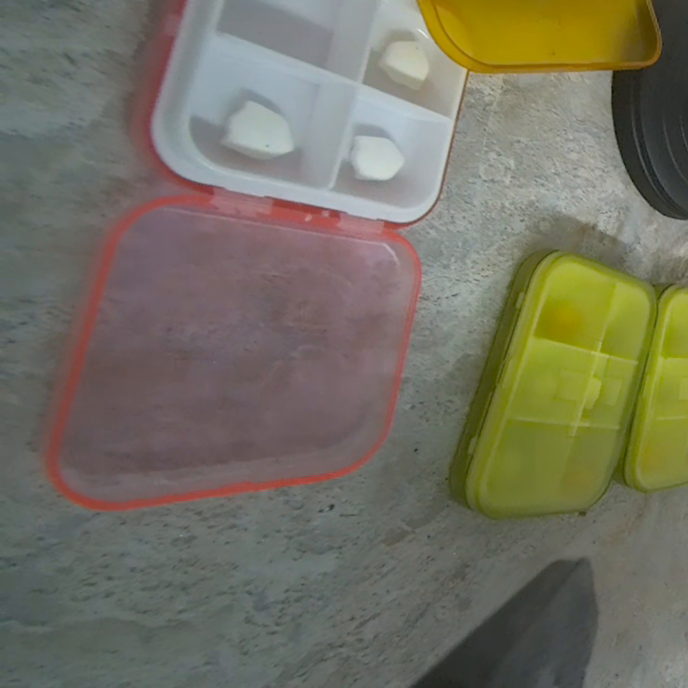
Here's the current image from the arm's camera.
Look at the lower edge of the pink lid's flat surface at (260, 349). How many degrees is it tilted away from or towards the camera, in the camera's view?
away from the camera by 15 degrees
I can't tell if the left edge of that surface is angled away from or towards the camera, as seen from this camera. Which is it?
towards the camera
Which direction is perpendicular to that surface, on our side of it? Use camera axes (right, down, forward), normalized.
[0.38, 0.24, -0.89]
